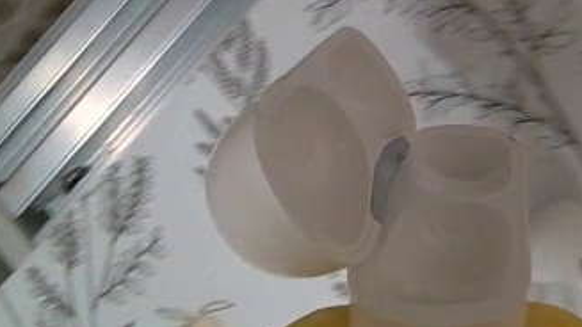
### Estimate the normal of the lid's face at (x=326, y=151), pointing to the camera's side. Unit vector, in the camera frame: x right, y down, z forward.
[0.73, -0.46, -0.50]

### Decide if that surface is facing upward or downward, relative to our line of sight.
up

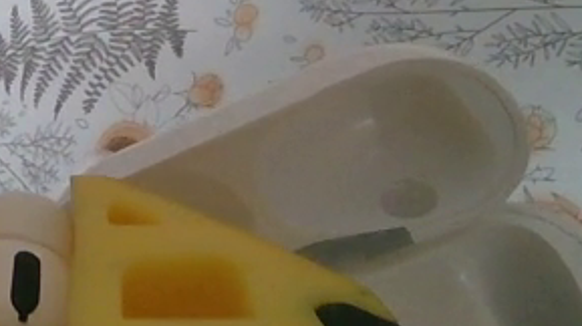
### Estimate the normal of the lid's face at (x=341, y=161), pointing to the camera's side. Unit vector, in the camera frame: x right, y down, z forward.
[0.08, 0.49, -0.87]

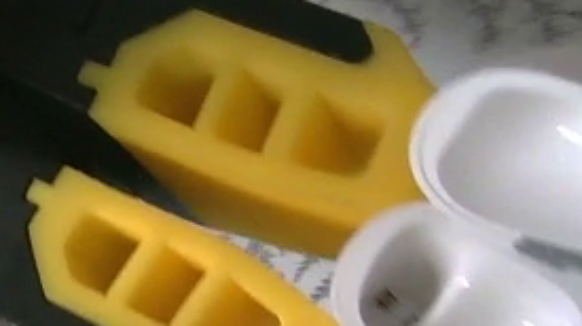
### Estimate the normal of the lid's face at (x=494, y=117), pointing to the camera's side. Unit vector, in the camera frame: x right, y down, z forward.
[-0.46, 0.54, -0.71]

